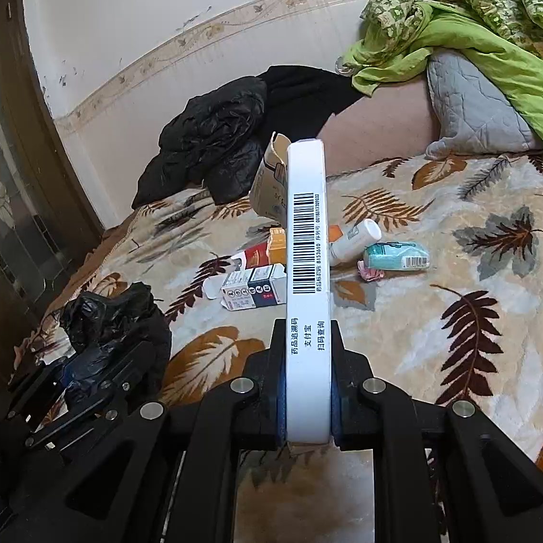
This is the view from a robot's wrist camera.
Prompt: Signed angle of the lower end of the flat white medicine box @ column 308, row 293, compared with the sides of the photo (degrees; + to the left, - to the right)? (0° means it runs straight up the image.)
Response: 0

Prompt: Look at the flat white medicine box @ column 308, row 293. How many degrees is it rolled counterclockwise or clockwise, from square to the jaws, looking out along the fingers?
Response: 0 degrees.

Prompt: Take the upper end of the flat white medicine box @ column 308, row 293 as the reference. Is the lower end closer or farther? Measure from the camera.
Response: Closer.

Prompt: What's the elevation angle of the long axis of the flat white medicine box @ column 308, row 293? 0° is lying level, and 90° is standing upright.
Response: 37 degrees.

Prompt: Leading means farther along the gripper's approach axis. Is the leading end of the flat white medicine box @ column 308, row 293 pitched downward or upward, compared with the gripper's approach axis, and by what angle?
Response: Up by 56 degrees.

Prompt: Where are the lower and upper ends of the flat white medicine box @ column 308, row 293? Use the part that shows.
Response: column 307, row 445 and column 307, row 139

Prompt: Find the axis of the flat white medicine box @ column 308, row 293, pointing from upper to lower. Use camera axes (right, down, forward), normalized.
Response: [-0.03, 0.96, -0.26]

